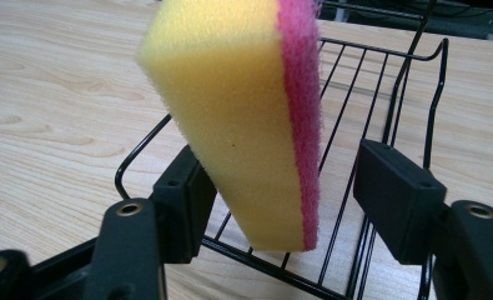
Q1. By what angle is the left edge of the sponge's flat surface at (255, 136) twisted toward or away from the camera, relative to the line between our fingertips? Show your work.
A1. Normal (right, down, forward): x=-0.09, y=0.79, z=-0.61
Line between the fingertips: x=1.00, y=0.01, z=-0.06
Result: 3° away from the camera.

